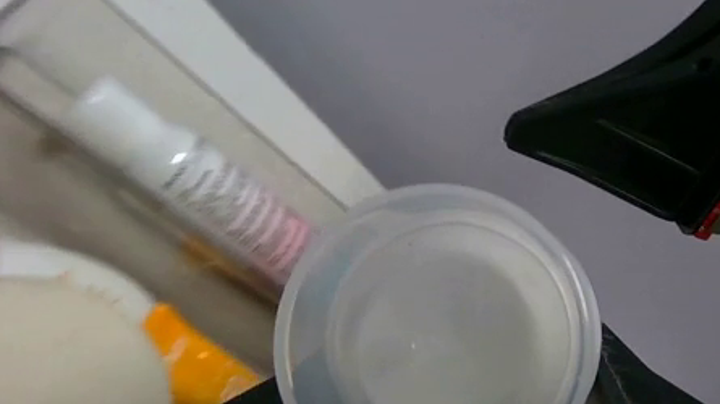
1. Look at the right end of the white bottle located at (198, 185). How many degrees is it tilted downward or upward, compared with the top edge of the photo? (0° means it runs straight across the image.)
35° down.
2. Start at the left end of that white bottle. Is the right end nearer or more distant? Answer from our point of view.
More distant.
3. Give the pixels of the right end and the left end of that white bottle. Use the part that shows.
(303, 259) and (76, 99)
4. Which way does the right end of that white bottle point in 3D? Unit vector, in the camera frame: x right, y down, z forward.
x=0.72, y=0.60, z=0.35
